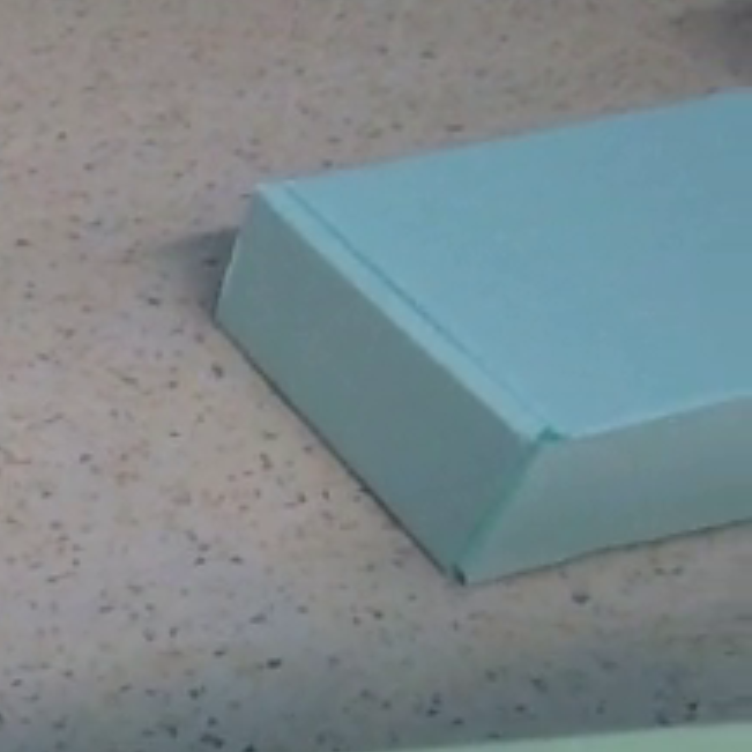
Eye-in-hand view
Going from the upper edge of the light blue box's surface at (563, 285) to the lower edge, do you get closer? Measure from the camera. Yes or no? yes
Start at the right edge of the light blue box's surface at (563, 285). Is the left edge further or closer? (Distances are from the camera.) closer
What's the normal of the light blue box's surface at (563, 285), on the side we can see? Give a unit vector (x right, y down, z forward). [0.32, -0.76, -0.57]
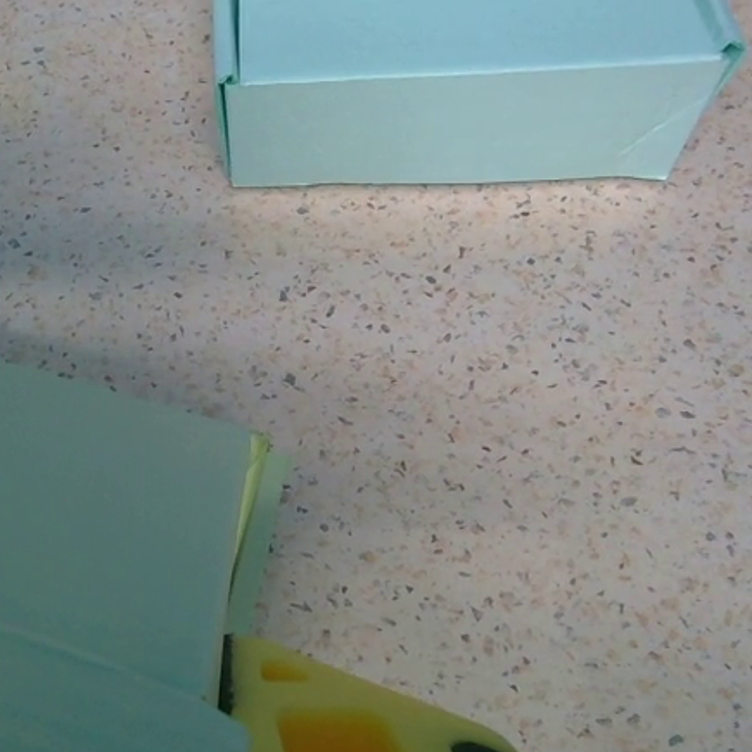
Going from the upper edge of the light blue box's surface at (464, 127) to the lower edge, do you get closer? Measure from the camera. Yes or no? no
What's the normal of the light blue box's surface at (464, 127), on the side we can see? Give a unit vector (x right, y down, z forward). [0.09, 0.81, -0.58]
